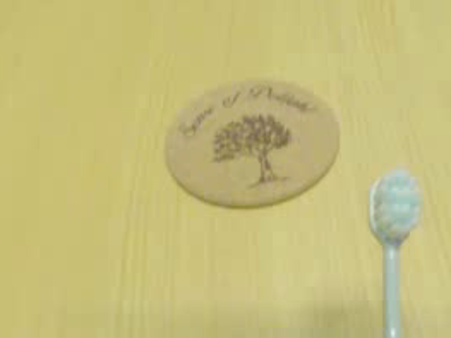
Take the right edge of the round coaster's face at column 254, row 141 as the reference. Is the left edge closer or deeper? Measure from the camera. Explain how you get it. Normal (right, down, forward): (-0.16, -0.65, -0.74)
Result: deeper
